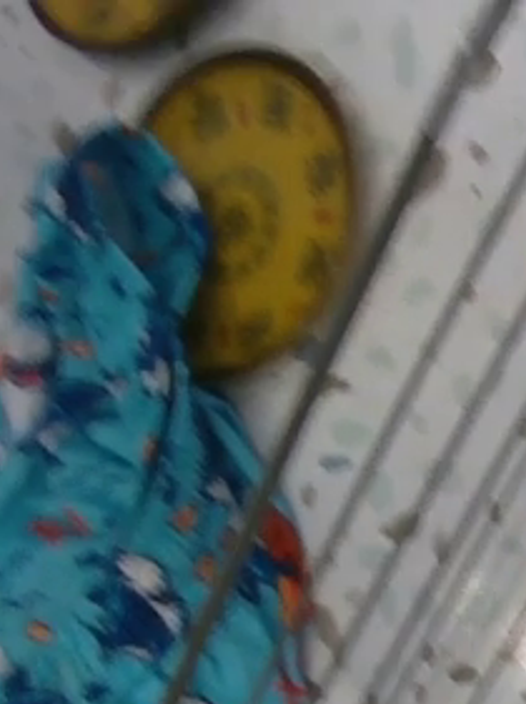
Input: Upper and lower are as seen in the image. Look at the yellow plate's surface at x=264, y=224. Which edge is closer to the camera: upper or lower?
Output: lower
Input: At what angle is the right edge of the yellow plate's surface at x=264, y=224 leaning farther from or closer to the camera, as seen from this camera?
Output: 42° closer
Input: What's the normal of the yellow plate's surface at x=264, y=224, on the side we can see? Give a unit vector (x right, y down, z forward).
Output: (-0.64, -0.20, -0.74)
